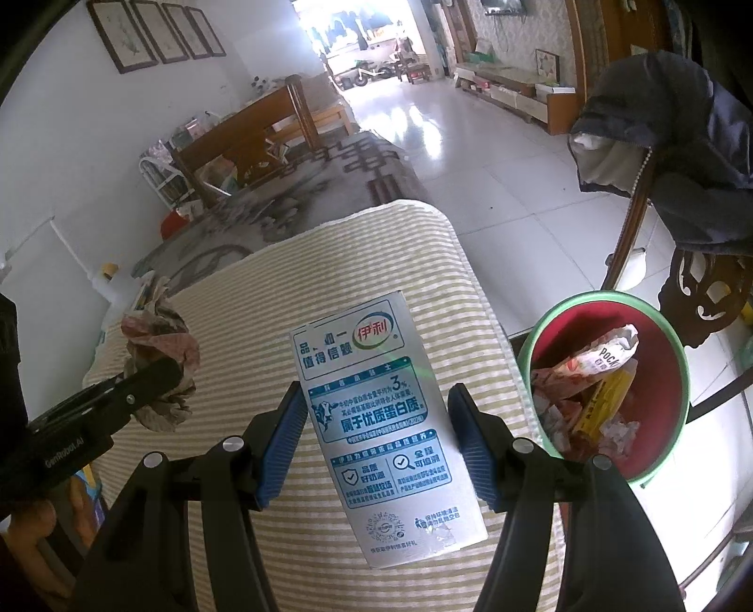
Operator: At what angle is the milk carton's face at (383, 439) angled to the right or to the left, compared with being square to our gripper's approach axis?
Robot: 11 deg left
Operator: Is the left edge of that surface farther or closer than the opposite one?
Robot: Farther
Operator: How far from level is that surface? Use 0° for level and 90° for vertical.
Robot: 20 deg
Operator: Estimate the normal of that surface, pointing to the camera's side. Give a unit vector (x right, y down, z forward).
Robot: x=-0.16, y=-0.30, z=-0.94
